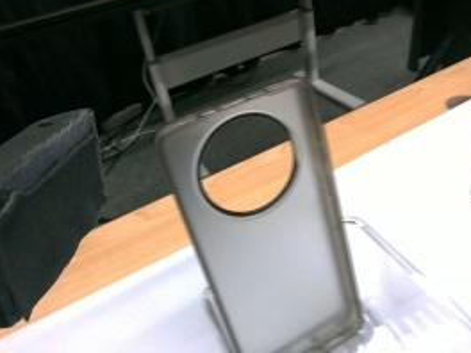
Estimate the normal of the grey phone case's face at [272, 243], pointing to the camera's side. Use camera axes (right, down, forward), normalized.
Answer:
[0.37, 0.32, -0.88]
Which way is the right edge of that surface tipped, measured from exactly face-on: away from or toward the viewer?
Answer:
Away.
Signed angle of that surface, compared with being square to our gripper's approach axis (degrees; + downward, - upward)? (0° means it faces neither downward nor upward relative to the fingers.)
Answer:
-4
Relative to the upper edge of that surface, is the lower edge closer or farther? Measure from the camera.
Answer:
Farther.
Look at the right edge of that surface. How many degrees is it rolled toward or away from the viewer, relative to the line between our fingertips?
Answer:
25° away.
